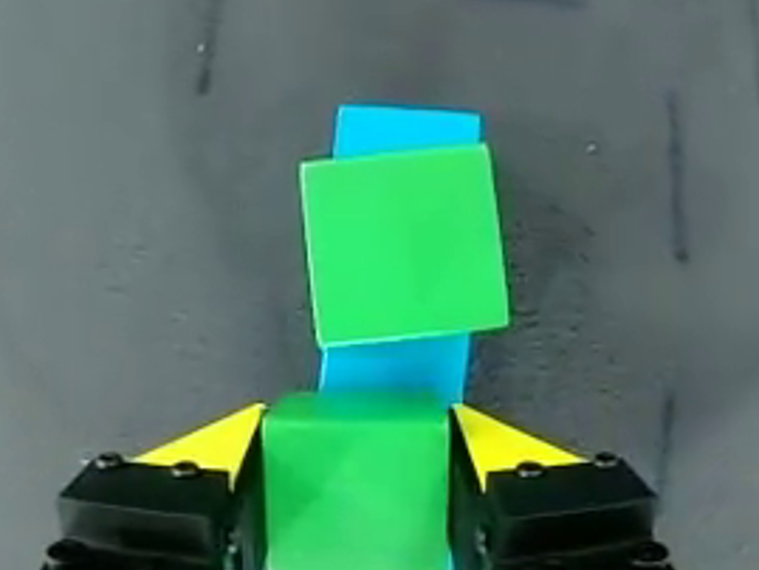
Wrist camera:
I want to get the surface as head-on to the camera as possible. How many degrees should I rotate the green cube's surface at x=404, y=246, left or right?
0°.
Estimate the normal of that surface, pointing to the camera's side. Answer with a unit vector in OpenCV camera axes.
(-0.04, 0.04, -1.00)
